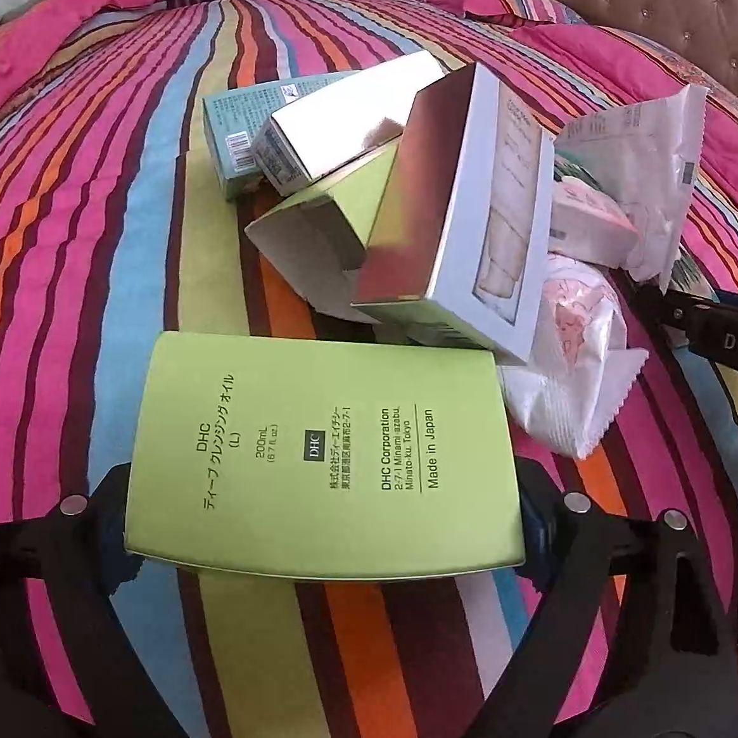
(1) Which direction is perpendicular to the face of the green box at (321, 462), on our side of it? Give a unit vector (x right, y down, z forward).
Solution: (0.14, -0.49, -0.86)
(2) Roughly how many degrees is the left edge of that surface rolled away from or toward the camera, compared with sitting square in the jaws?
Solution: 2° toward the camera
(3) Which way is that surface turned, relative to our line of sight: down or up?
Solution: Up
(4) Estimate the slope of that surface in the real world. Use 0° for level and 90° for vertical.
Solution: 3°
